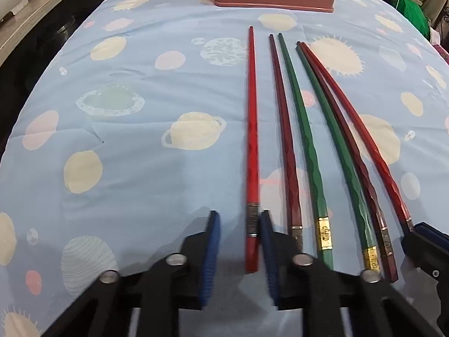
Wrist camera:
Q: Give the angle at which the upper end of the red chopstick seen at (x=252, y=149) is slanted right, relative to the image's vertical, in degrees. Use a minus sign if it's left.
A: 0
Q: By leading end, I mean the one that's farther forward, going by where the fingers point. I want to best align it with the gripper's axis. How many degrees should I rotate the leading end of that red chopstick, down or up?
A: Turn it 47° down.
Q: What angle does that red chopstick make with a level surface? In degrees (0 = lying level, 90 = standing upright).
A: 0°.
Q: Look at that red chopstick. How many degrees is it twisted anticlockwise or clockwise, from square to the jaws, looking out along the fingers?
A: 2° clockwise.
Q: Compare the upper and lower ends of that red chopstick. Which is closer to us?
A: The lower end.
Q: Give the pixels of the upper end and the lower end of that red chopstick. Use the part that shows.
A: (x=250, y=26) and (x=251, y=272)
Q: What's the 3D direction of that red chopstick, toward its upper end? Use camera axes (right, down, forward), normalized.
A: (0.05, -0.90, 0.42)
